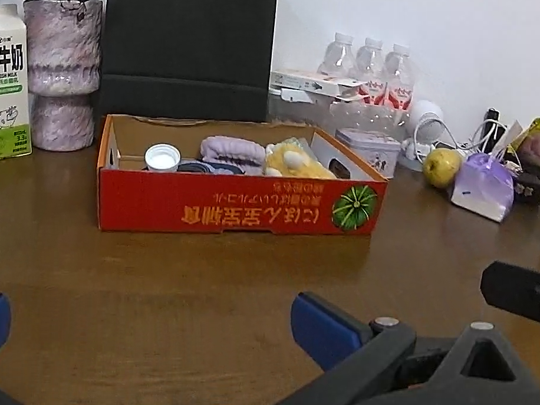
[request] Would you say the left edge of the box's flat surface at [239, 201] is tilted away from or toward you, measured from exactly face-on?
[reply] toward
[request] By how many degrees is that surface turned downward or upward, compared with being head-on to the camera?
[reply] 29 degrees down
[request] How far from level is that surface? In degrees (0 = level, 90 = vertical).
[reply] 87 degrees
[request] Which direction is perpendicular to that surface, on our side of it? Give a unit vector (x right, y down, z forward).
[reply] [0.28, 0.48, -0.83]
